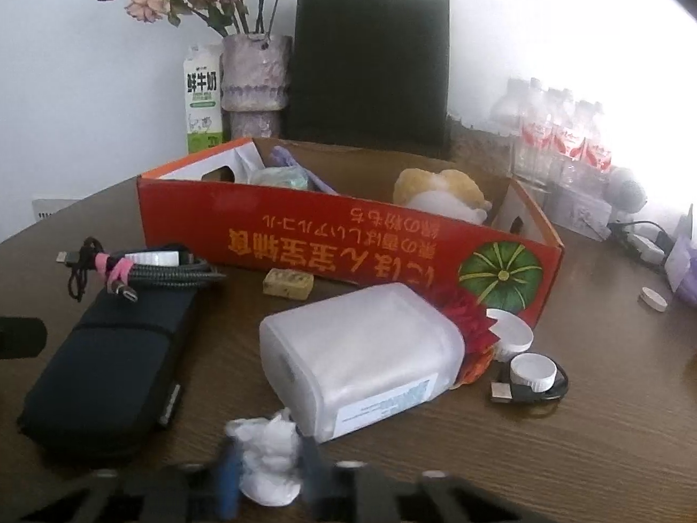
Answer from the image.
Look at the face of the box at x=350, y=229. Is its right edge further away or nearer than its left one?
nearer

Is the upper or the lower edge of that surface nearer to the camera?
upper

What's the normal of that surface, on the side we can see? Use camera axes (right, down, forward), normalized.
[-0.23, 0.44, -0.87]

